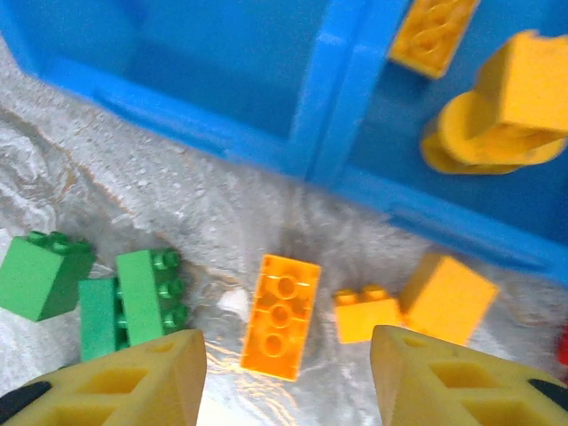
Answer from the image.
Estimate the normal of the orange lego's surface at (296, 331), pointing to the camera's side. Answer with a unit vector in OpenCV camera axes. (-0.15, -0.12, -0.98)
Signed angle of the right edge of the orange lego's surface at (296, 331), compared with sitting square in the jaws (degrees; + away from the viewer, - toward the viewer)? -8
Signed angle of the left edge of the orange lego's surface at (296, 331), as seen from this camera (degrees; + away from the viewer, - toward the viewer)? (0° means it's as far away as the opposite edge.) 7
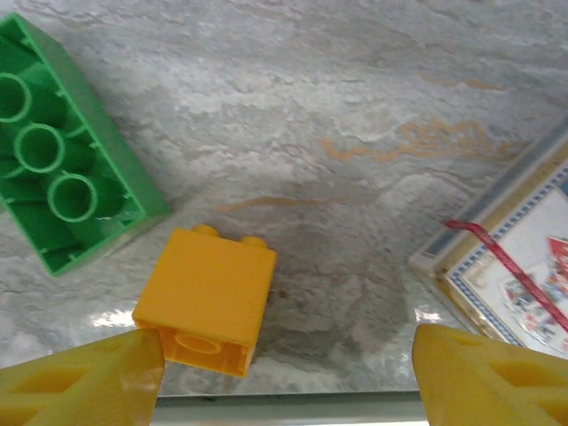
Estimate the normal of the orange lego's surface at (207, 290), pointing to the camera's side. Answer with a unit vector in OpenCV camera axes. (0.10, -0.56, -0.82)
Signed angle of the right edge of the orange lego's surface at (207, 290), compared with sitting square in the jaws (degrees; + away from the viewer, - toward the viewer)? 7
